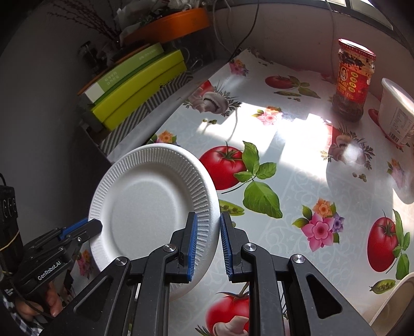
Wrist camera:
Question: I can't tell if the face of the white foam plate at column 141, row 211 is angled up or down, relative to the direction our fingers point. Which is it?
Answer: up

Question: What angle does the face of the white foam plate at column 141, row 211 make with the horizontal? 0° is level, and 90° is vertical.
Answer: 8°

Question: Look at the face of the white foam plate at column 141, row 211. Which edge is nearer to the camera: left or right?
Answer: the right edge

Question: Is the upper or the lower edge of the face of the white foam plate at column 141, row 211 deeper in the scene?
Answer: the upper edge

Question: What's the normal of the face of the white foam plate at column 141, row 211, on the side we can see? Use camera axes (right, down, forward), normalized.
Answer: [-0.28, -0.44, -0.86]

